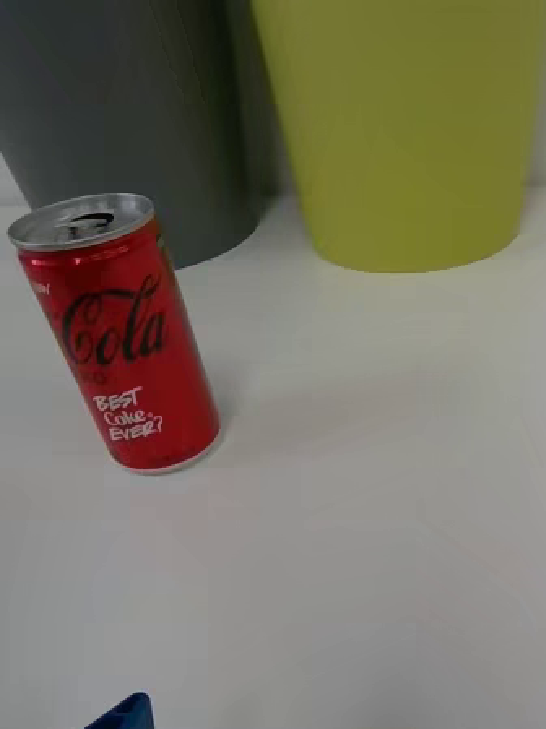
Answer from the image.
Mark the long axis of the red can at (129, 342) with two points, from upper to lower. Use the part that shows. (72, 200) and (179, 466)
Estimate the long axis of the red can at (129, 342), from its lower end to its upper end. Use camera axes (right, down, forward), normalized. (-0.19, -0.84, -0.51)
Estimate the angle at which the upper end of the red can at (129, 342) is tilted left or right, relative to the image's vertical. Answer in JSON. {"direction": "left", "degrees": 22}
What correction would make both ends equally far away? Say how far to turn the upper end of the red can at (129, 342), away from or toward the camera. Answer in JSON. {"turn": "away", "degrees": 27}
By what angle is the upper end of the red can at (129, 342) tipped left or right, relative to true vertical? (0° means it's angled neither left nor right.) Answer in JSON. {"direction": "left", "degrees": 1}
